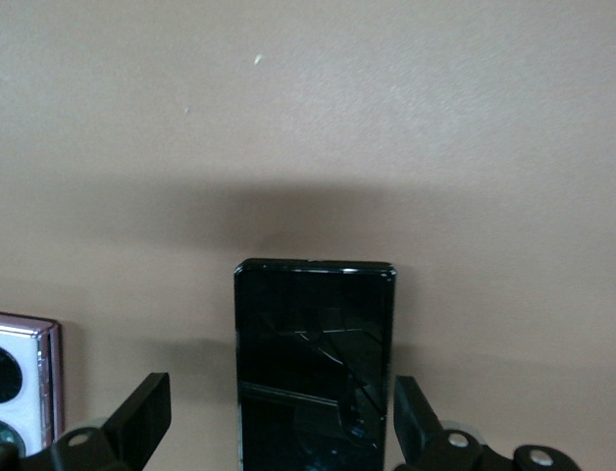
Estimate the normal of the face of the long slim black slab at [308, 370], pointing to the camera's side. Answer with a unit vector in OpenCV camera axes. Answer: x=-0.07, y=0.19, z=-0.98
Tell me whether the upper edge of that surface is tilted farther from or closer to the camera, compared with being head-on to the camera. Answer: Closer.
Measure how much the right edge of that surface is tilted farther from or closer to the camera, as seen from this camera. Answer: Closer by 5°.
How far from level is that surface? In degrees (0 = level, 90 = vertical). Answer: 1°.
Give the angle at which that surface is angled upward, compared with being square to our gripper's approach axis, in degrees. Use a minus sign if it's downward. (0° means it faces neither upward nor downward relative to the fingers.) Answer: -7
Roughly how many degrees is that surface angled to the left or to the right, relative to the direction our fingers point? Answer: Left by 4°.
